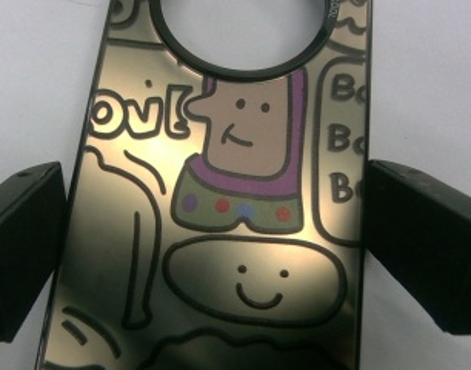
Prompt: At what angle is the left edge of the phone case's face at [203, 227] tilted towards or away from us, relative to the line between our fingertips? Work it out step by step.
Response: Normal (right, down, forward): (0.14, -0.22, -0.97)
Line between the fingertips: (0.99, 0.01, 0.14)
Result: 0 degrees

